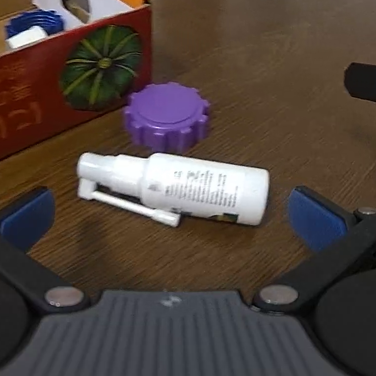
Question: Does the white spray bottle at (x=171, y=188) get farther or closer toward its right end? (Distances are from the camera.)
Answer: Closer.

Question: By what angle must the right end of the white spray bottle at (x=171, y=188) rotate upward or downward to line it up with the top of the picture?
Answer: Turn it 6 degrees up.

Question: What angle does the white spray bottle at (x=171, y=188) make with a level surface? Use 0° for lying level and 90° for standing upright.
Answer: 9 degrees.

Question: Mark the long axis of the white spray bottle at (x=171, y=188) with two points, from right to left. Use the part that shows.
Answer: (x=268, y=196) and (x=75, y=176)

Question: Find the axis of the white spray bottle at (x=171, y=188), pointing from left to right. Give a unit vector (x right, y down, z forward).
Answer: [0.96, 0.09, -0.25]

